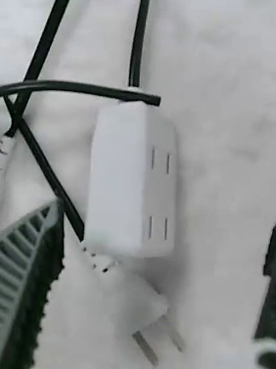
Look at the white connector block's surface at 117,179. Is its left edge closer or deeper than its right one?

deeper

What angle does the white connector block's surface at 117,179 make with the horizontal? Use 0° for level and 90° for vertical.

16°

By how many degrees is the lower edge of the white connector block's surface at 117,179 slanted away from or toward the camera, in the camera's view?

toward the camera by 4°

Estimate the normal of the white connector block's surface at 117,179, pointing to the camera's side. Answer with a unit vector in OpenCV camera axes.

x=-0.40, y=-0.06, z=-0.91

